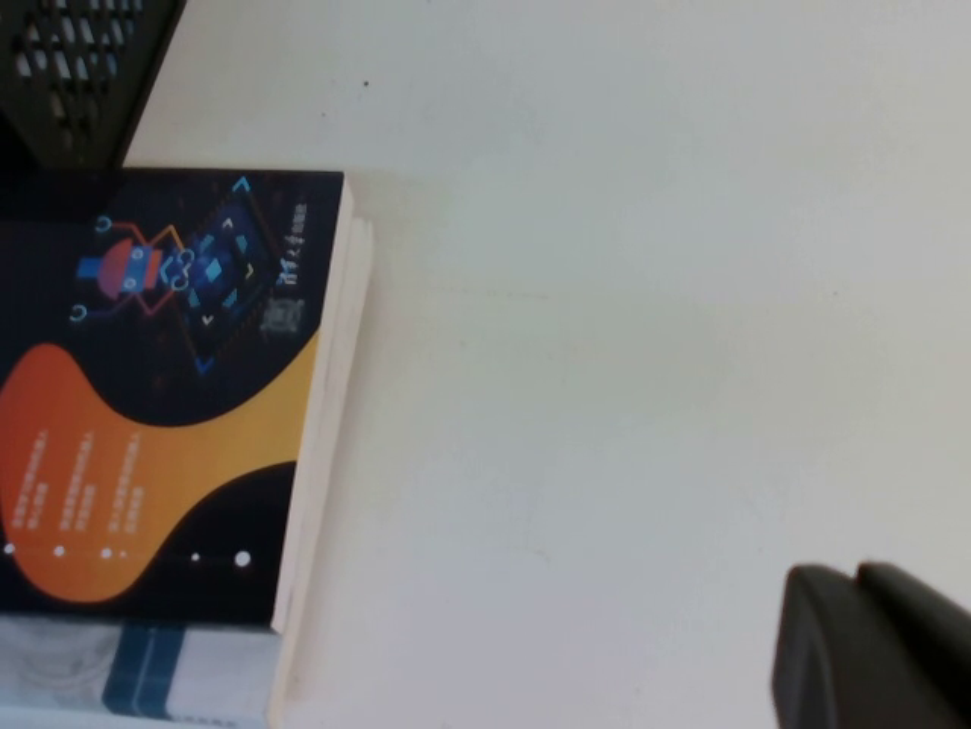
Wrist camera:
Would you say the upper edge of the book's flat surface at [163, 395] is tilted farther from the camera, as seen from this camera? Yes
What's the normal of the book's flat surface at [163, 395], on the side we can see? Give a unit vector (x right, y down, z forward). [-0.06, -0.47, -0.88]
